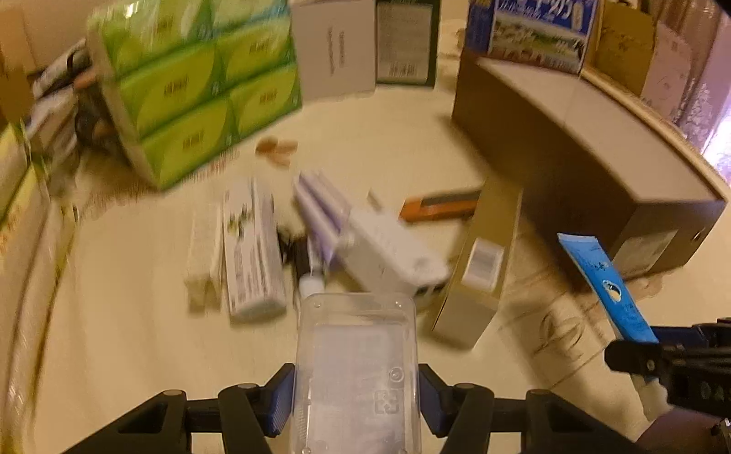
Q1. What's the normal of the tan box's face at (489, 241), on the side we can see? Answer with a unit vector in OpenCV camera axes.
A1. x=0.00, y=-0.73, z=-0.68

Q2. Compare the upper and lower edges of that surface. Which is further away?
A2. Upper.

